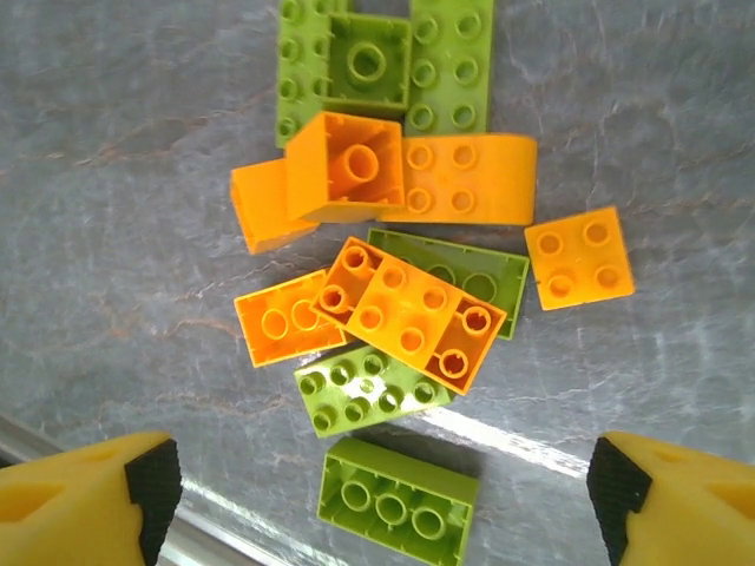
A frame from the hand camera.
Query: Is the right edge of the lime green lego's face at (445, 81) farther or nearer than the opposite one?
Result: nearer
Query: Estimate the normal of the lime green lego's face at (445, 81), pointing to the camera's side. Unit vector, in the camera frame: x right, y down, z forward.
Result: [-0.32, 0.08, -0.94]
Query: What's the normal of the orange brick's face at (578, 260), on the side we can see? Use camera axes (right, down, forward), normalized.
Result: [-0.35, 0.10, -0.93]
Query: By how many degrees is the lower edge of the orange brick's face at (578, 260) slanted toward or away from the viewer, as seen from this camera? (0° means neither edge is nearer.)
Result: 3° away
